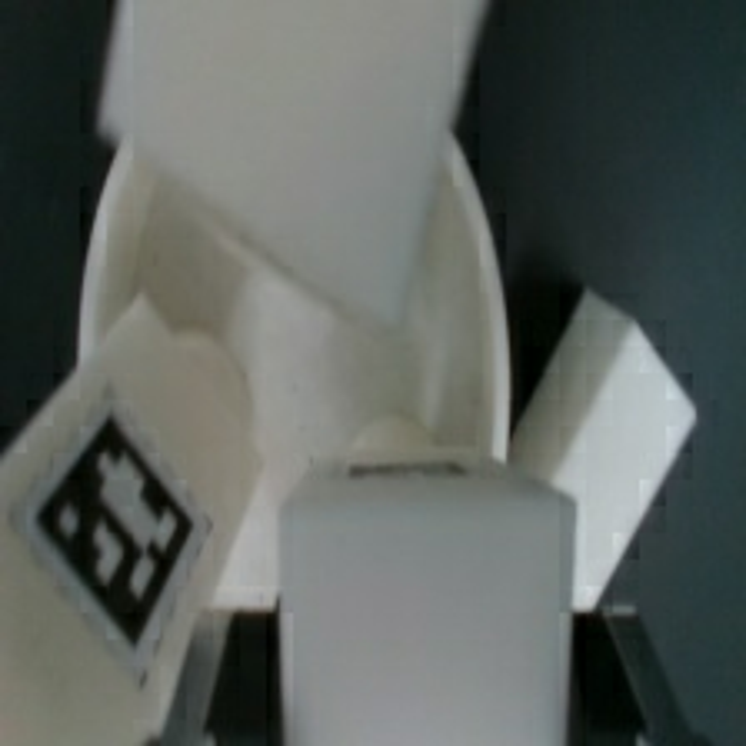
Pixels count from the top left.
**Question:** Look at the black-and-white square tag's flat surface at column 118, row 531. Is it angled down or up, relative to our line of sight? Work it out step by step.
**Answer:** Normal (right, down, forward): [0.68, -0.60, -0.42]
Result: up

